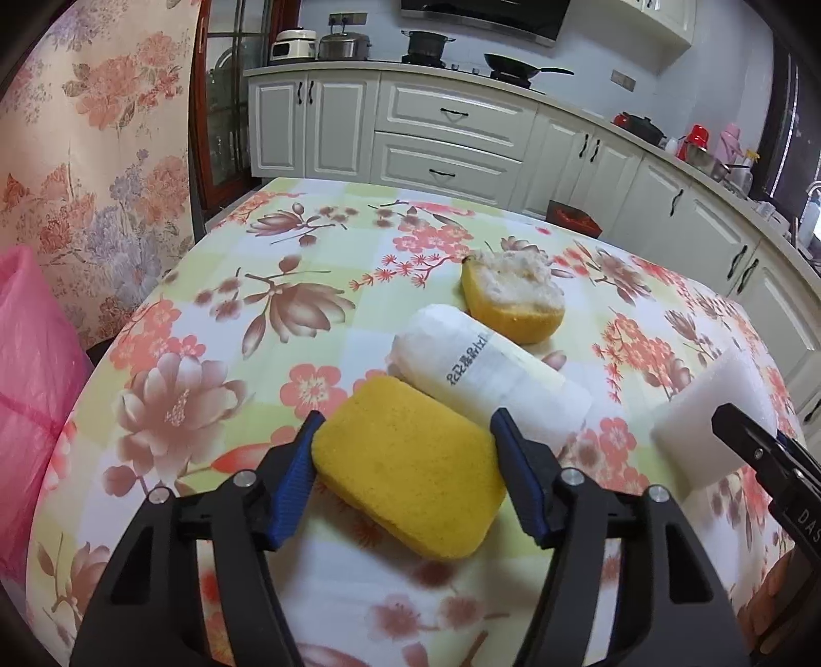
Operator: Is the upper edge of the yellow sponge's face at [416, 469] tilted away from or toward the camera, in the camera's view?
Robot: away
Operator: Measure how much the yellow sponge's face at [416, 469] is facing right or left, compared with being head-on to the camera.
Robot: right by 8 deg
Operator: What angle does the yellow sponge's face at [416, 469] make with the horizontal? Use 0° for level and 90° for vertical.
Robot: 5 deg
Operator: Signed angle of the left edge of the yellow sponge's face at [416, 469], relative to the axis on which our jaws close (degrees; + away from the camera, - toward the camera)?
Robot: -6
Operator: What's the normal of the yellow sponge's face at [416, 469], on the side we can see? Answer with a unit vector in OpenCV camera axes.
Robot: (0.12, -0.61, -0.79)
